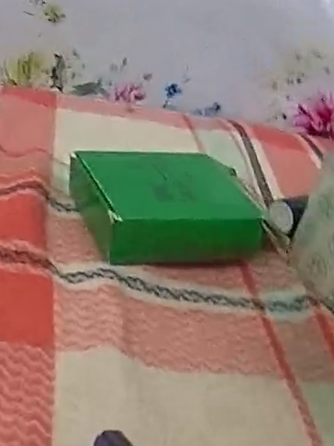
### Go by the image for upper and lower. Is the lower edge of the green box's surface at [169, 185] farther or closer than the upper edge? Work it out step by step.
Normal (right, down, forward): (0.19, -0.86, -0.47)
Result: Closer.

